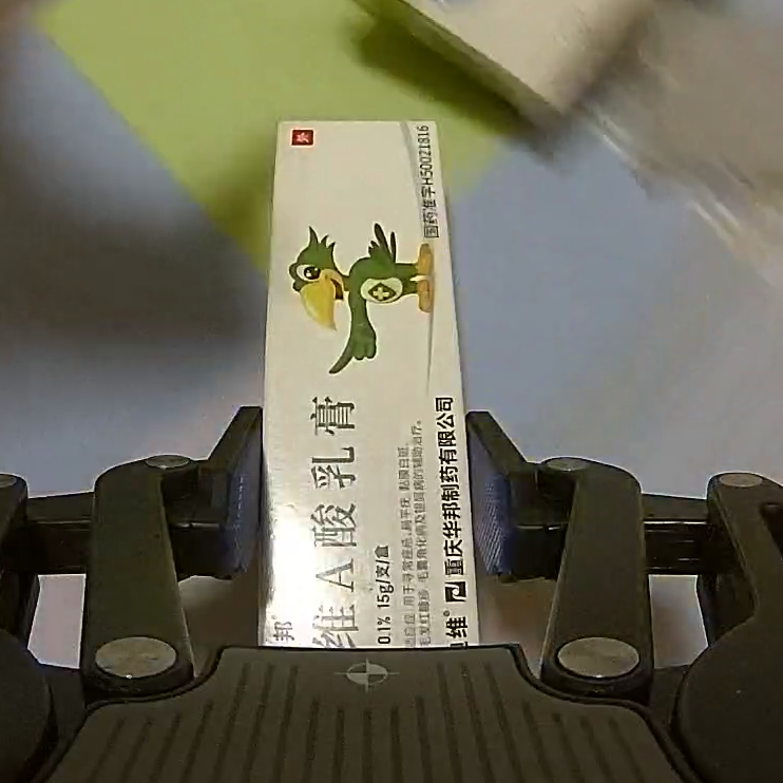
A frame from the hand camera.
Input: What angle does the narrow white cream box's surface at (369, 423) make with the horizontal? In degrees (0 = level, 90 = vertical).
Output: 7 deg
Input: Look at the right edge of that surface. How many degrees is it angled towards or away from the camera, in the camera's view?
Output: 0 deg
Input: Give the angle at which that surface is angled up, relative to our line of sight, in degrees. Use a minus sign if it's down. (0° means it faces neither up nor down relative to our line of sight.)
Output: 23
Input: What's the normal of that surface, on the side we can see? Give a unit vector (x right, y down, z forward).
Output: [0.03, -0.42, -0.91]
